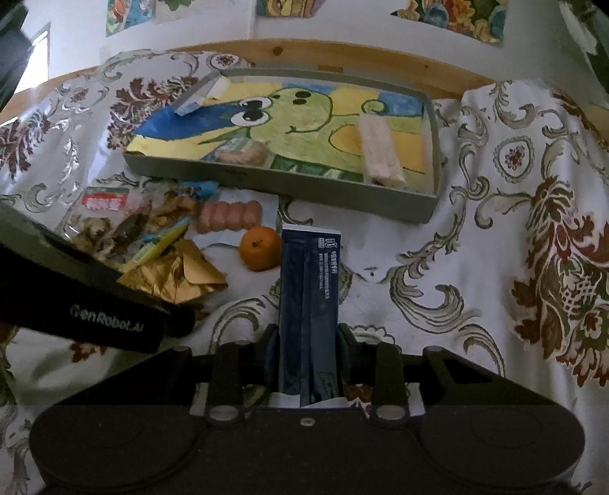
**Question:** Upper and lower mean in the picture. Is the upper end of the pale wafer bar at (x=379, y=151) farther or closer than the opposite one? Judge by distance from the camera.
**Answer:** Farther

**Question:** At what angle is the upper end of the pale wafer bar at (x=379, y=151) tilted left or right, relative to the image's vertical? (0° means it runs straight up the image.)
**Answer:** Left by 13 deg

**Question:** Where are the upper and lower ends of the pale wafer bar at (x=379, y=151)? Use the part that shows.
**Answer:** (x=369, y=111) and (x=388, y=191)

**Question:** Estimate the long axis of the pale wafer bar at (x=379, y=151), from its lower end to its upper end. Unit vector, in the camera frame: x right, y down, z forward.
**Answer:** (0.06, -0.81, 0.59)

